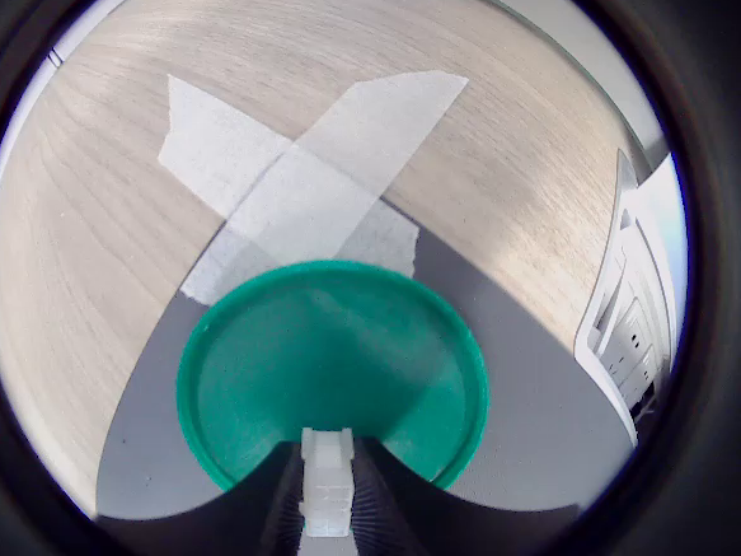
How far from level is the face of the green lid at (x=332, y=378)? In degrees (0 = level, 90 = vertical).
2 degrees
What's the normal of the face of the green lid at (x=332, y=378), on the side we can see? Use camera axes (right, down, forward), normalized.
x=0.08, y=-0.07, z=-0.99
